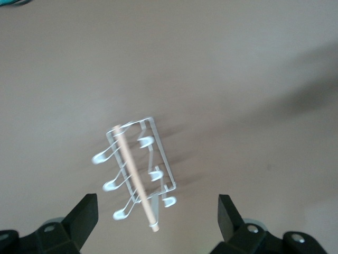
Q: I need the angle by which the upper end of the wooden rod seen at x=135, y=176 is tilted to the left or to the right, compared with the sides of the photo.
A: Left by 21°.
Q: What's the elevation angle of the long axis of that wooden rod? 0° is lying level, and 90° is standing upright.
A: 0°.
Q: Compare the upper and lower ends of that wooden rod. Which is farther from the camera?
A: Lower.
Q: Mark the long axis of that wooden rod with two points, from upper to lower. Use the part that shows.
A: x=115, y=126 and x=156, y=231
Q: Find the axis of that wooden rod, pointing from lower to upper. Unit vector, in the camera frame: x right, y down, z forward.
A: [-0.33, -0.94, -0.12]
